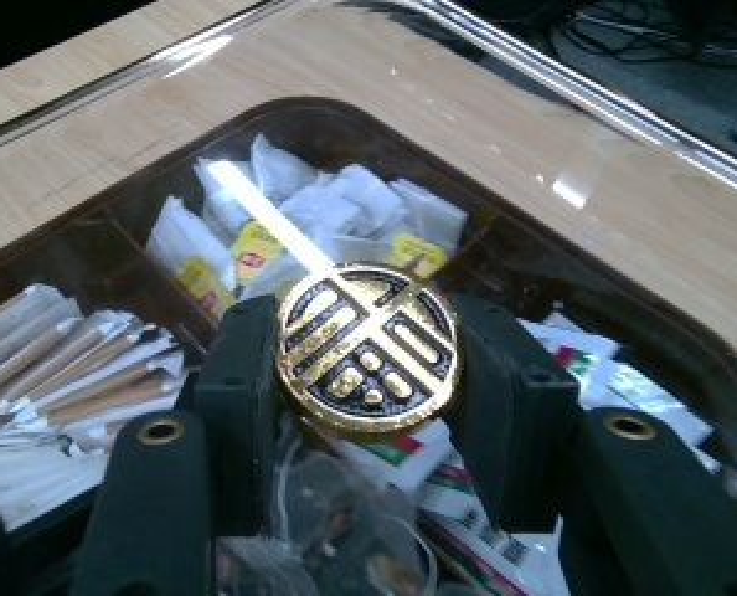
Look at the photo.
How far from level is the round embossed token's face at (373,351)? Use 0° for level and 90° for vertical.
4 deg
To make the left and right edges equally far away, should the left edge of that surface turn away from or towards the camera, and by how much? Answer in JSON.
{"turn": "away", "degrees": 2}
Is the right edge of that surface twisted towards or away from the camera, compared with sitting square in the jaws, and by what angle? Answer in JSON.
{"direction": "towards", "degrees": 4}
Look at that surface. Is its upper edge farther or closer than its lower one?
Farther
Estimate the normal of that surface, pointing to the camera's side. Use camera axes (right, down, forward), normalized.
x=0.02, y=-0.53, z=-0.85
